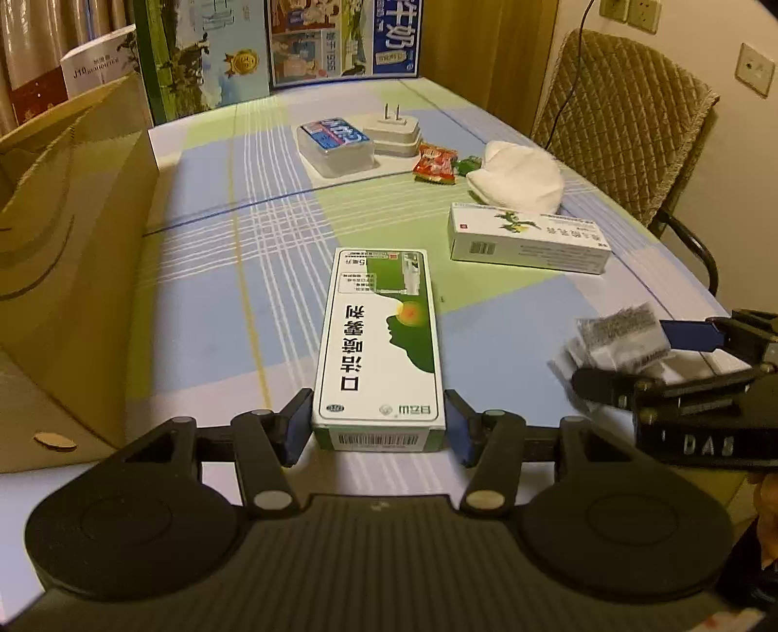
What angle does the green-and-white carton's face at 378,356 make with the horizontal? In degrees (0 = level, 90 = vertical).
2 degrees
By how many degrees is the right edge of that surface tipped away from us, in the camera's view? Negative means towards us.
1
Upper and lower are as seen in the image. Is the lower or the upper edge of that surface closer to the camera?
lower
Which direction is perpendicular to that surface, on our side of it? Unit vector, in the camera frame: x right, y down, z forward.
(0.03, -0.65, -0.76)
